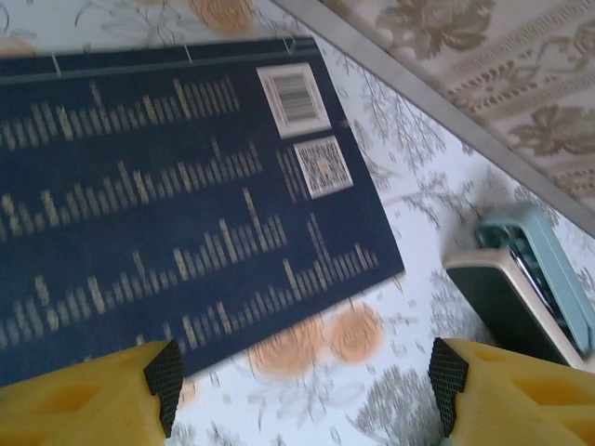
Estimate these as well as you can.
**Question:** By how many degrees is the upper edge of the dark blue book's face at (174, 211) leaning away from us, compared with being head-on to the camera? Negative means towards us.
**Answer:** 10

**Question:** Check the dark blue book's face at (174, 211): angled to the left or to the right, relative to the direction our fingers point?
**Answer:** right

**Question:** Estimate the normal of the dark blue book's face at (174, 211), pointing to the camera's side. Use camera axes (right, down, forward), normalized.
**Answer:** (0.43, -0.14, -0.89)

